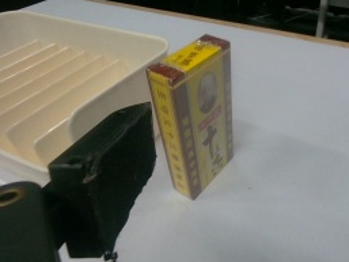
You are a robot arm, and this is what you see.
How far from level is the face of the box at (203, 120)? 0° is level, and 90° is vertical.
89 degrees

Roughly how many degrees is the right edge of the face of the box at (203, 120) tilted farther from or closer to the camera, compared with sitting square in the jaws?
55 degrees farther from the camera

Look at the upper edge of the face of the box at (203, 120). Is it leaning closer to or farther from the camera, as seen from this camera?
closer to the camera

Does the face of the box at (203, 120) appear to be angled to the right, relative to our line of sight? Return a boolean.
true

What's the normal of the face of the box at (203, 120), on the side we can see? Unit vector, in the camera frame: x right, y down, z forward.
x=0.70, y=0.40, z=-0.59

